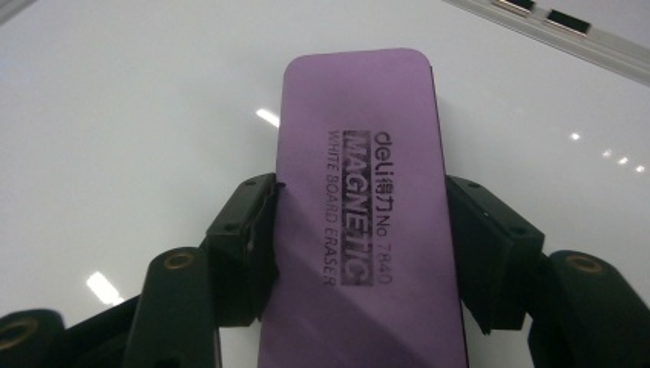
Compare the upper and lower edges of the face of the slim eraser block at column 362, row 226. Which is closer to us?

lower

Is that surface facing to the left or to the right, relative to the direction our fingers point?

left

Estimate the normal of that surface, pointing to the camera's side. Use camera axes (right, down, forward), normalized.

(-0.11, -0.31, -0.94)

